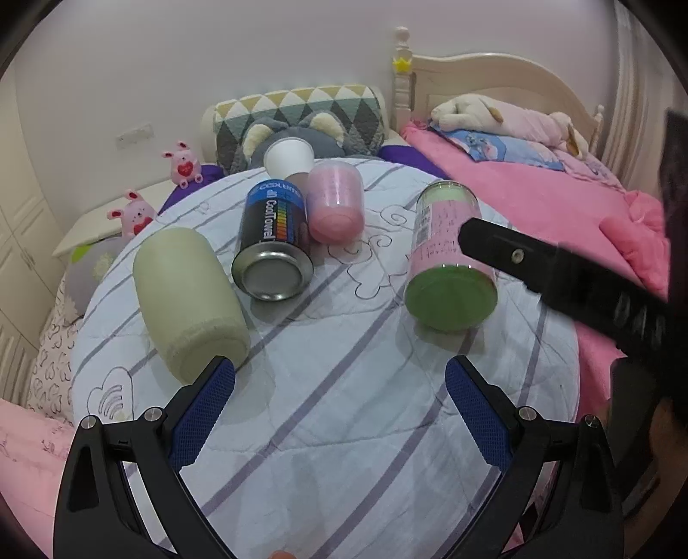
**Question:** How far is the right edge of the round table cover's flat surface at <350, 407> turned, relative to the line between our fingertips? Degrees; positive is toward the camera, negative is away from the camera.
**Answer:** 4

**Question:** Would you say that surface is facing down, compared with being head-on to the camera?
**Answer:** no

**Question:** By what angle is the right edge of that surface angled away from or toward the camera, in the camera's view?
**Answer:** toward by 1 degree

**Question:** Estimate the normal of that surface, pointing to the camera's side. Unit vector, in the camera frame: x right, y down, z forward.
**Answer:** [-0.03, -0.70, -0.71]

